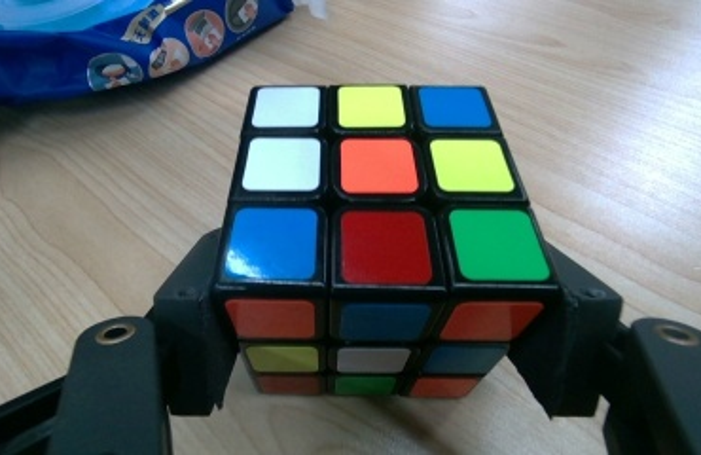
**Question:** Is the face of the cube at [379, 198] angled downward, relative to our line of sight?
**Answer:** no

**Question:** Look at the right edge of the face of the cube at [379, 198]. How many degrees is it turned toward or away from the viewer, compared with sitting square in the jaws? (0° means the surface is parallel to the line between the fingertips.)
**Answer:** 0°

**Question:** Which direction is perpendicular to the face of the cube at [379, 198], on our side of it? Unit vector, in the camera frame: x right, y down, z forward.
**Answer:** x=0.04, y=-0.59, z=-0.81

